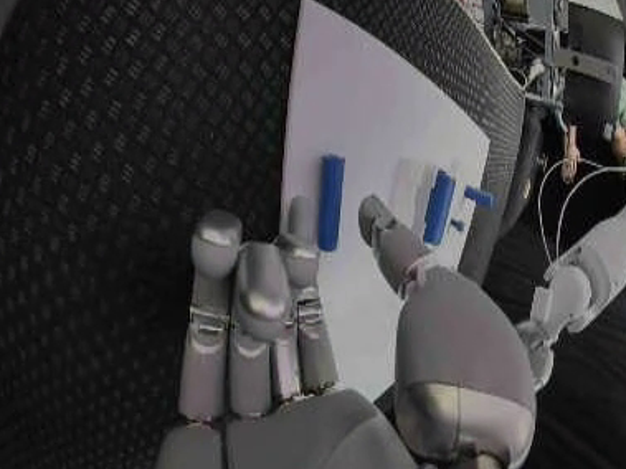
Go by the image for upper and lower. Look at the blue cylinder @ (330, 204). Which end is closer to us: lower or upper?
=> the upper end
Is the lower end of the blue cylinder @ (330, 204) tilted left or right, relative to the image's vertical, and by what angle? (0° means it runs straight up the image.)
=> left by 4 degrees
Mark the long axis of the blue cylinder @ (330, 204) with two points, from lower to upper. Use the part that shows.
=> (327, 251) and (334, 155)
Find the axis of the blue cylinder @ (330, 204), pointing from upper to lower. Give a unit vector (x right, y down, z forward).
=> [-0.05, 0.93, 0.36]
